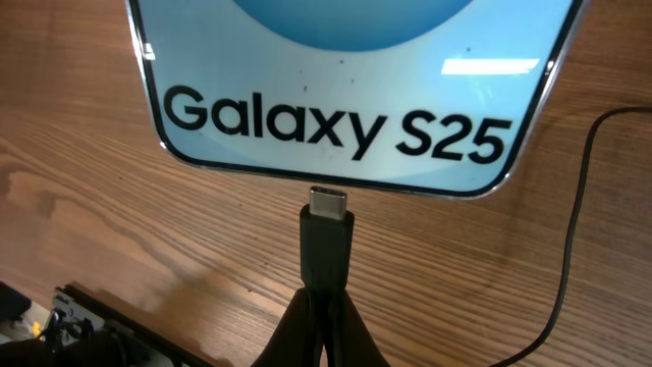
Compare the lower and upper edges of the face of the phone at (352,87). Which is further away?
Lower
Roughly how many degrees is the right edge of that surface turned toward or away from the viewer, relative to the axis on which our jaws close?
6° toward
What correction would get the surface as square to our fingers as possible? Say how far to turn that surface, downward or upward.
Turn it 2° up
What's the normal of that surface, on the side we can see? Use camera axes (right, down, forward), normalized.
(-0.11, 0.44, -0.89)
